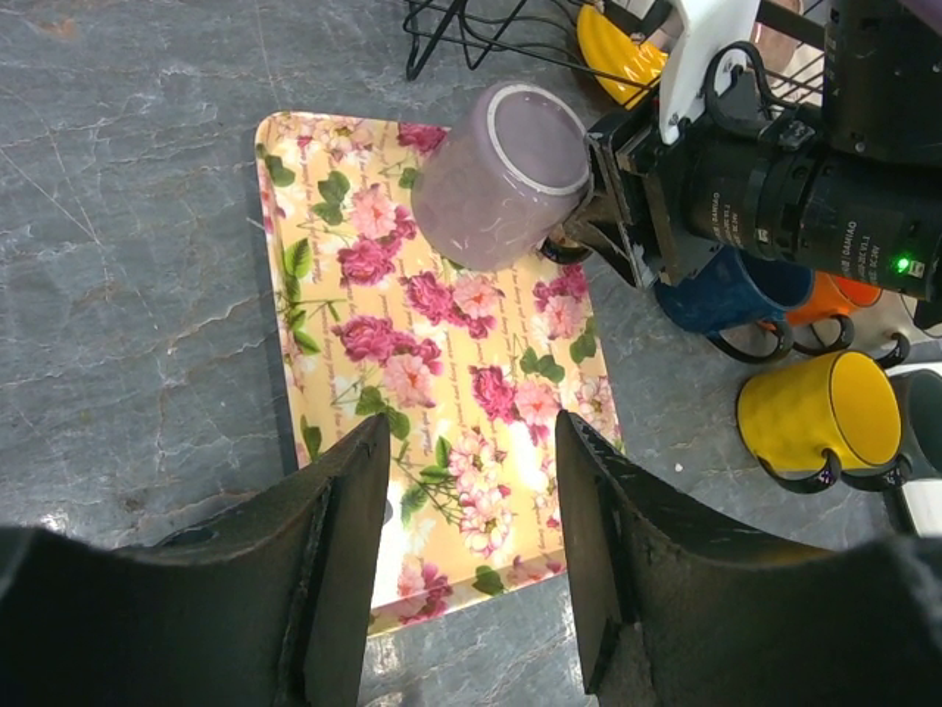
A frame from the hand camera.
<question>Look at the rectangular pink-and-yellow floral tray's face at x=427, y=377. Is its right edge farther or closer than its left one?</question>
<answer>Farther.</answer>
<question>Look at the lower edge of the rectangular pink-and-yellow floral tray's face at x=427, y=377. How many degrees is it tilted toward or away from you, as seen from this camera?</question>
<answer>12 deg toward.</answer>
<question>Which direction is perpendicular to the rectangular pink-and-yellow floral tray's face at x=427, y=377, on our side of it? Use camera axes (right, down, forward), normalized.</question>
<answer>(0.45, -0.23, -0.86)</answer>
